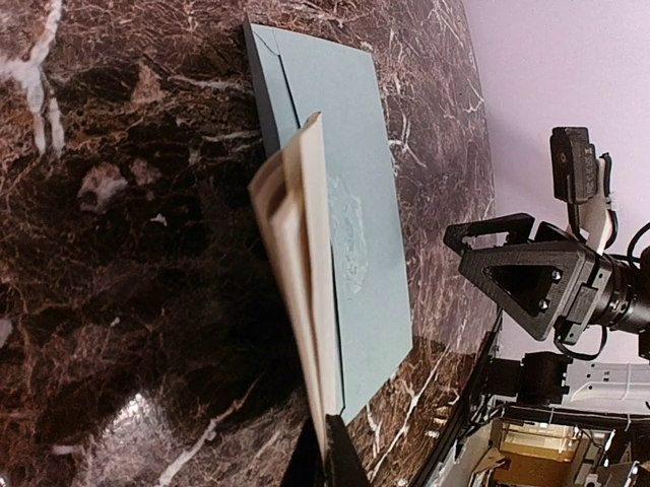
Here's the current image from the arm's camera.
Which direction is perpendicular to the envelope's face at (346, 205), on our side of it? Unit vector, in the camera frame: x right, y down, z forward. x=0.80, y=0.01, z=-0.60
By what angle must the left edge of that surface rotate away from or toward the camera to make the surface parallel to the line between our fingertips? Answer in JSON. {"turn": "away", "degrees": 52}
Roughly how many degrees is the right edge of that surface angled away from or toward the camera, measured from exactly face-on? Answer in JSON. {"direction": "away", "degrees": 57}
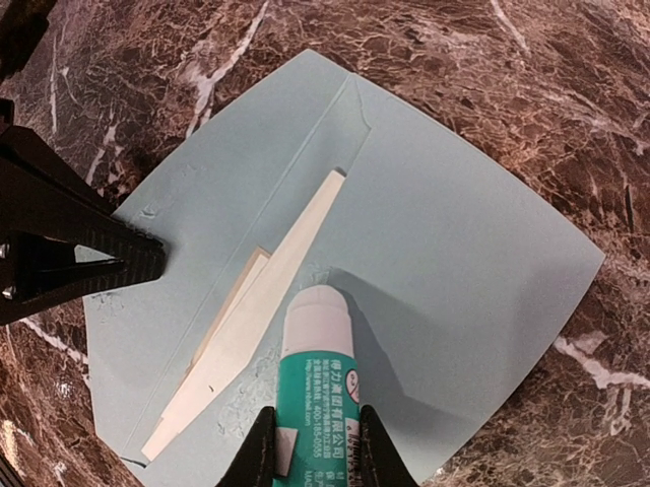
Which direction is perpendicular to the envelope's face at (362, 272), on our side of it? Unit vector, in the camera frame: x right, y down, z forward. x=-0.23, y=0.00, z=-0.97
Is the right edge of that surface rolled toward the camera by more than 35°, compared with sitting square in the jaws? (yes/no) no
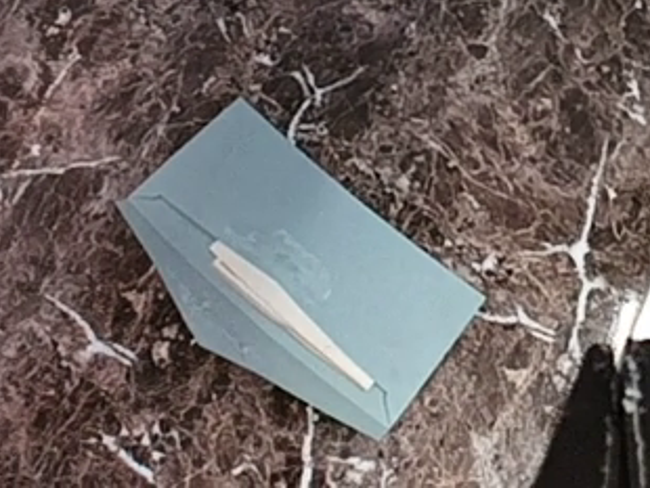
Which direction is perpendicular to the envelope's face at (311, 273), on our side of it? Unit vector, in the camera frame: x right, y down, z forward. x=0.04, y=-0.32, z=-0.95
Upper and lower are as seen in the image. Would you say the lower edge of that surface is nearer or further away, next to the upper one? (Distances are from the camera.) nearer
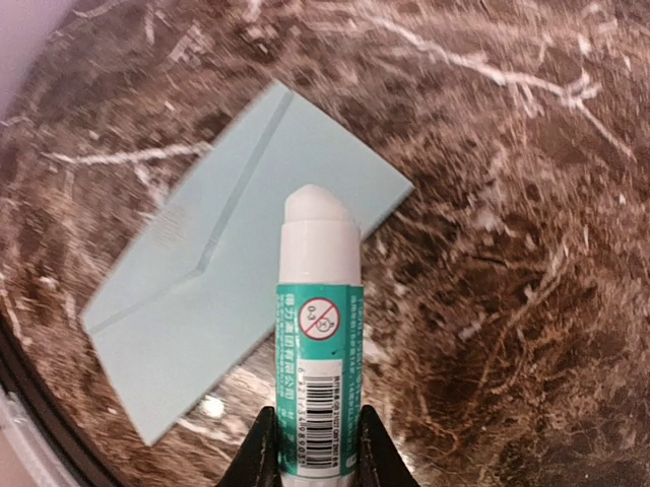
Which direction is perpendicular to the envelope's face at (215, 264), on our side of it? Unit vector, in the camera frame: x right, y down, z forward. x=-0.29, y=-0.20, z=-0.94
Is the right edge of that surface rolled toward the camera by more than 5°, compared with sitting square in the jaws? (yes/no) yes
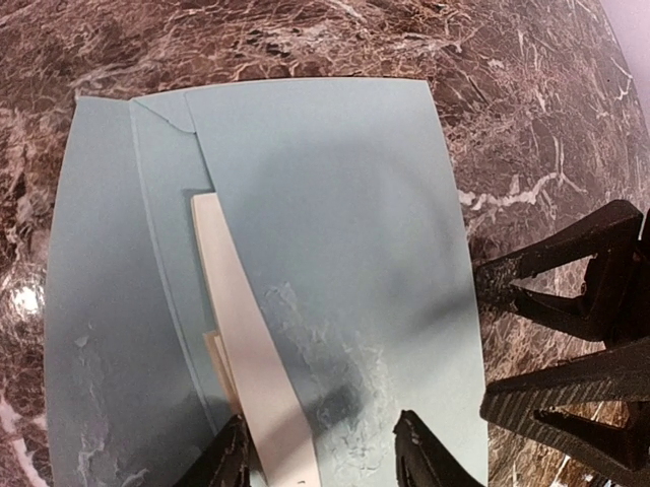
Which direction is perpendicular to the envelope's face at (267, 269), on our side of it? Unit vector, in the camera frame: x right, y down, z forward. x=0.41, y=-0.04, z=-0.91
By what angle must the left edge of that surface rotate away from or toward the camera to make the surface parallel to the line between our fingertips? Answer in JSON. {"turn": "away", "degrees": 23}
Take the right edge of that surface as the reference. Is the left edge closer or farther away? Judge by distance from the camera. closer
